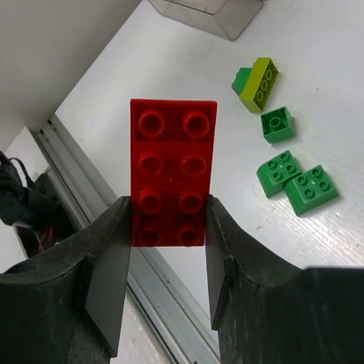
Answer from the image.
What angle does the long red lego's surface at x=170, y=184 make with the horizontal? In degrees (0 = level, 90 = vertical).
57°.

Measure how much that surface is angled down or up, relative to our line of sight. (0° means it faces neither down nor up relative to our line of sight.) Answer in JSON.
{"direction": "down", "degrees": 21}

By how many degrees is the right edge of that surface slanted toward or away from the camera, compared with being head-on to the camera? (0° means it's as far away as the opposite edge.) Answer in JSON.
{"direction": "away", "degrees": 2}

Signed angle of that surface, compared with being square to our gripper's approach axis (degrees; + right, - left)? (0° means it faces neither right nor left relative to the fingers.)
5

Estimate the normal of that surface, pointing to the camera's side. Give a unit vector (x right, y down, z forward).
x=0.06, y=0.34, z=-0.94

